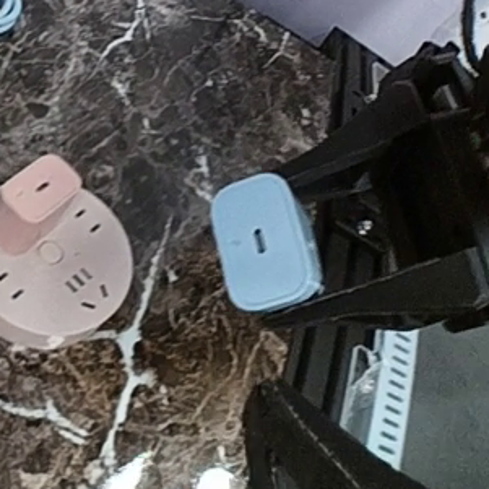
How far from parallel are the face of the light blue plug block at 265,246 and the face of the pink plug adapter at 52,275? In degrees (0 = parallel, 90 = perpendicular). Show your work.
Normal (right, down, forward): [-0.24, -0.15, -0.96]
Other normal: [0.53, -0.43, -0.73]
Result: 50 degrees.
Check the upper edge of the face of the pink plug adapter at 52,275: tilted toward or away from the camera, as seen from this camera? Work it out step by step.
Normal (right, down, forward): [0.53, -0.43, -0.73]
Result: Away.
